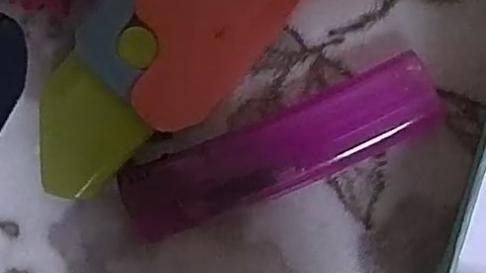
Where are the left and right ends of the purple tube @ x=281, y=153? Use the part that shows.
x=126, y=210 and x=431, y=83
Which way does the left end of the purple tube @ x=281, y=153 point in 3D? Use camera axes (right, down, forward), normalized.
x=-0.91, y=0.39, z=0.15
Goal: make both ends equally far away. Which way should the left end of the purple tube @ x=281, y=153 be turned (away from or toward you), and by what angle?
Turn it 7° toward me
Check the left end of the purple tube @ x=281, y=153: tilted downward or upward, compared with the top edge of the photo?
Downward
